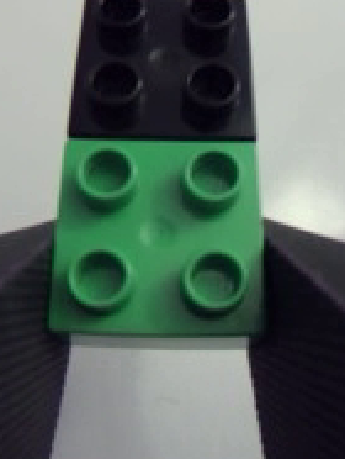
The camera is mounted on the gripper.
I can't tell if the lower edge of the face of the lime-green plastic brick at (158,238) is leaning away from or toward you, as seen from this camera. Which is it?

toward me

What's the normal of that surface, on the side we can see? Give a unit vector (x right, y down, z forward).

x=0.01, y=-0.34, z=-0.94

